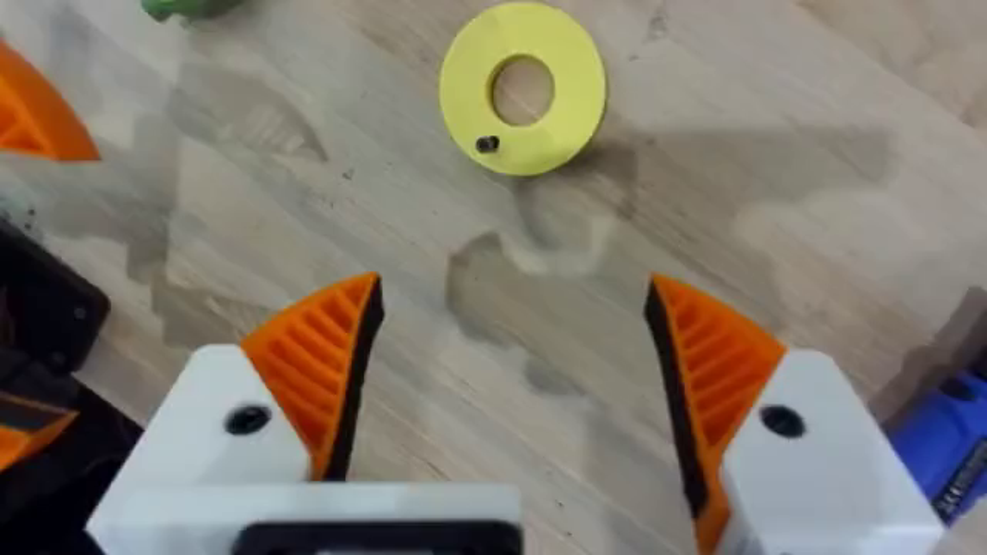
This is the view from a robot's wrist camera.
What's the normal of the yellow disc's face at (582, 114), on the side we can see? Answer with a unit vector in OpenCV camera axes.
(-0.18, 0.18, -0.97)
